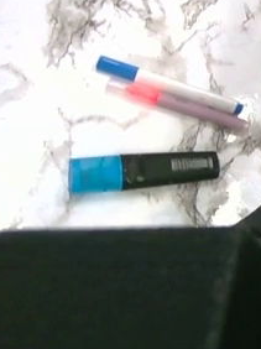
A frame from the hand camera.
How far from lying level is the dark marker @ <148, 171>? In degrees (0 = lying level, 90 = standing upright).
3°
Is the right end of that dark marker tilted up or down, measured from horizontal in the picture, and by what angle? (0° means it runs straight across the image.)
Up by 5°
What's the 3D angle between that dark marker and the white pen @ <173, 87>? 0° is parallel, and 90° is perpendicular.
23°
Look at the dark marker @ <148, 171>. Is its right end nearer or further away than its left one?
Further away
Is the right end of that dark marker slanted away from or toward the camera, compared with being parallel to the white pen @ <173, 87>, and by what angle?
Away from the camera by 11°
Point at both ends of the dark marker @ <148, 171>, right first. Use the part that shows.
<219, 165> and <68, 177>
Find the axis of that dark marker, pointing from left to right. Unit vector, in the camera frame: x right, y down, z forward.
x=0.98, y=-0.05, z=0.18
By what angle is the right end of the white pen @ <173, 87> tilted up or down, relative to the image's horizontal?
Down by 18°
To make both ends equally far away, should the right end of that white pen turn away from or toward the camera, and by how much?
Turn it toward the camera by 1°
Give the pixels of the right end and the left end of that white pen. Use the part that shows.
<241, 110> and <97, 62>
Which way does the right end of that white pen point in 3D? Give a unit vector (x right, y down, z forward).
x=0.95, y=0.30, z=0.00
